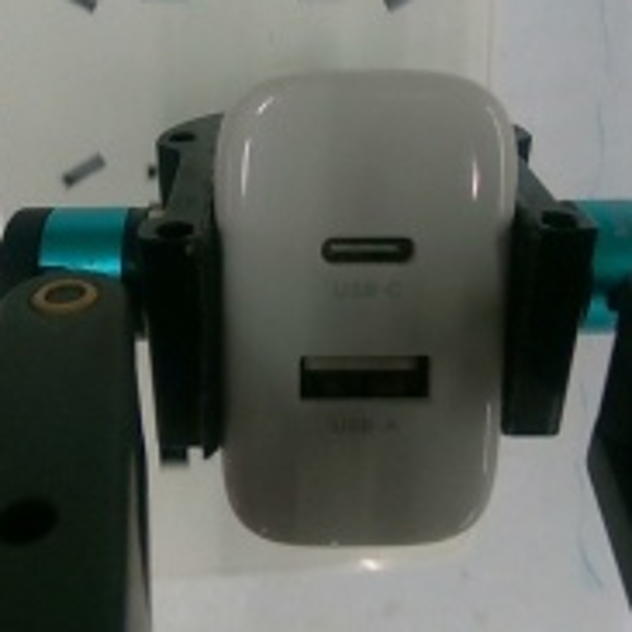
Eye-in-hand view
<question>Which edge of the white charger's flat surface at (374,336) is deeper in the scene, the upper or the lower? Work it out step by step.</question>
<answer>Normal (right, down, forward): [0.04, 0.32, -0.95]
Result: The lower edge.</answer>
